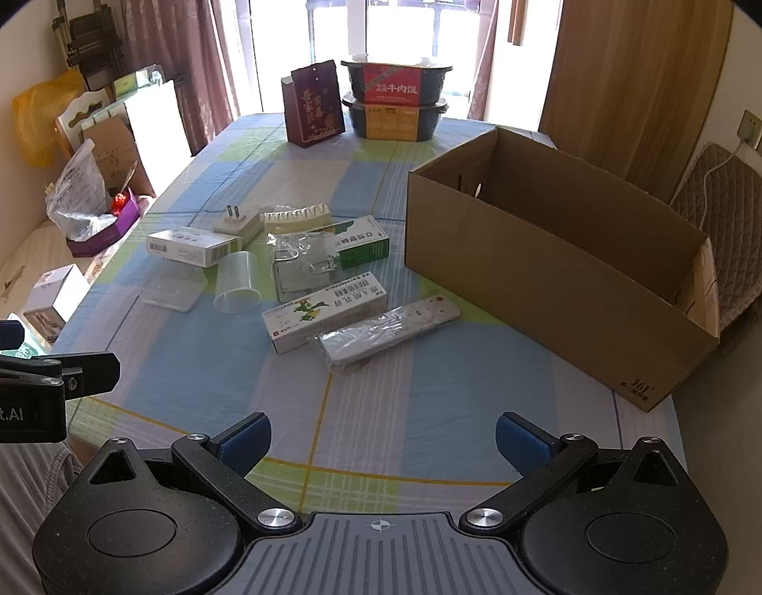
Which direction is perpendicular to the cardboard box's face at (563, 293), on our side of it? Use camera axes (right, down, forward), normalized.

x=-0.64, y=0.57, z=-0.51

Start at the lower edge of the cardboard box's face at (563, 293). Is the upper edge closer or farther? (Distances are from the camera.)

closer

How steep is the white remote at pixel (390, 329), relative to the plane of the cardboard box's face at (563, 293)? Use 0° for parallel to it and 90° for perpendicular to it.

70 degrees

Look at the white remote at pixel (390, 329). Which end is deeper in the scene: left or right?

right

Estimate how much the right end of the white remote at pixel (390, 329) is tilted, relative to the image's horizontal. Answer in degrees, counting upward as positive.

22

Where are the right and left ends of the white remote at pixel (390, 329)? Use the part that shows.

(456, 302) and (323, 357)

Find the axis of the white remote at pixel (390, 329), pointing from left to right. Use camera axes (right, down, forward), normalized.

x=0.85, y=-0.31, z=0.43

